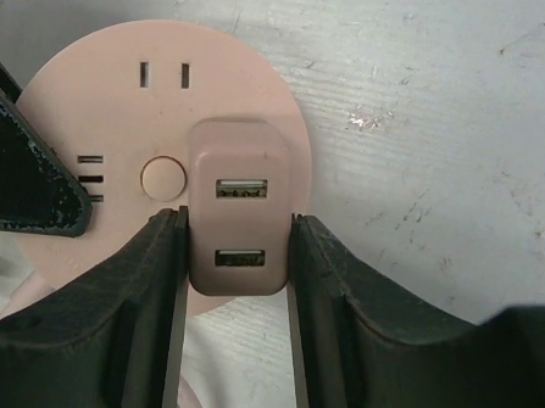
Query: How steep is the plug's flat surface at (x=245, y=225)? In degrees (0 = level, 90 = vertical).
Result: 20°
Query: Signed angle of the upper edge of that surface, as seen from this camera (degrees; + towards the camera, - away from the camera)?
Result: 17
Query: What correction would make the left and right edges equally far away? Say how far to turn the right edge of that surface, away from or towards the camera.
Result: Turn it towards the camera by 2°
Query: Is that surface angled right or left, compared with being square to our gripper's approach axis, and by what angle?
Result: Right by 2°
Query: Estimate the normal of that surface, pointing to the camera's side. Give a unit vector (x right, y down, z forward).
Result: [0.08, 0.26, -0.96]
